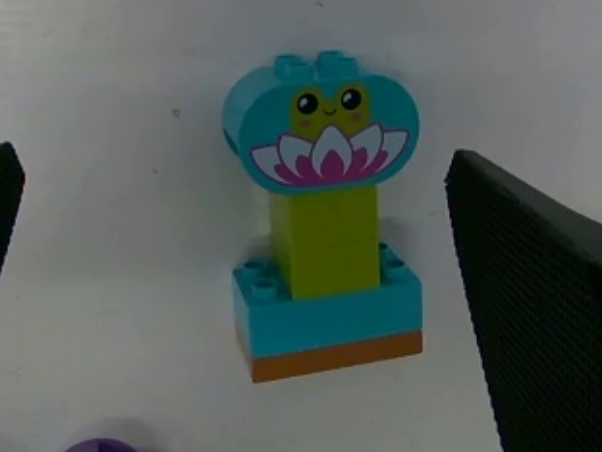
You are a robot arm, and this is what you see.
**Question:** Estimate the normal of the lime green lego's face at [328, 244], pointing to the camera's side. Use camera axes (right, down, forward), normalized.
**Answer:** x=0.25, y=0.34, z=-0.91

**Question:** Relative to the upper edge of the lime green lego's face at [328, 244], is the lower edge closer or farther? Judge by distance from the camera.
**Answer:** farther

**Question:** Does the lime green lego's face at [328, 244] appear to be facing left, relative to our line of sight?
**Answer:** no

